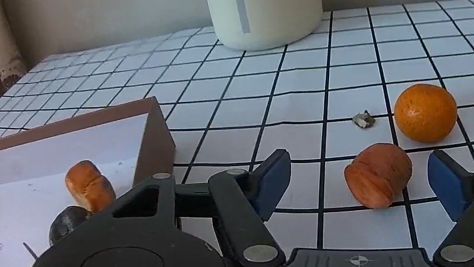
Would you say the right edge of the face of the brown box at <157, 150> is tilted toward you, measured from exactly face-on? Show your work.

Normal (right, down, forward): [0.97, -0.21, -0.11]
Result: No

